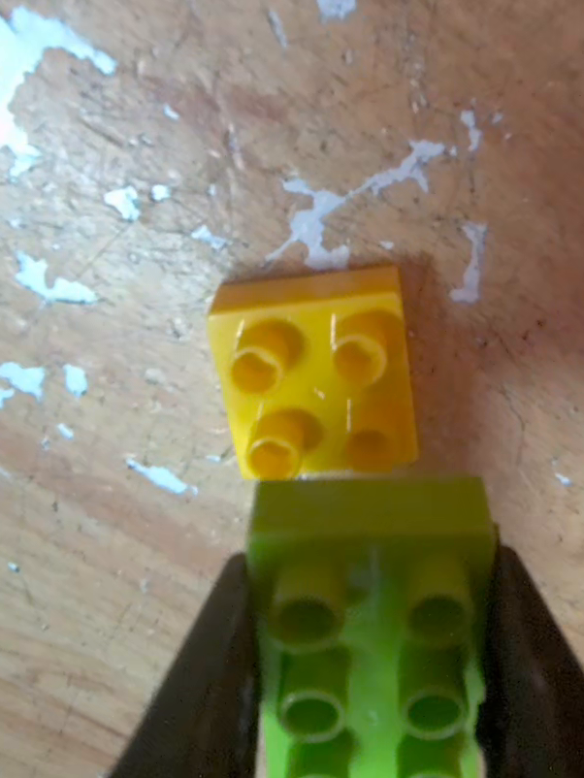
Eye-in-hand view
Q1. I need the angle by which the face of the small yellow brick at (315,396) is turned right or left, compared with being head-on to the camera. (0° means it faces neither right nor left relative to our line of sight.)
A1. 4° left.

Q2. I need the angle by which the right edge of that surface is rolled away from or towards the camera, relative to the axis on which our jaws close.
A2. 1° away from the camera.

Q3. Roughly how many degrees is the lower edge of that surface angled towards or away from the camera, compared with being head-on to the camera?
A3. 31° away from the camera.

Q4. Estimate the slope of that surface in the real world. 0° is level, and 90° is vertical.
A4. 6°.

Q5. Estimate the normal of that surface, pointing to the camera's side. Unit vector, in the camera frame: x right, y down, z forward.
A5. [-0.10, 0.50, -0.86]

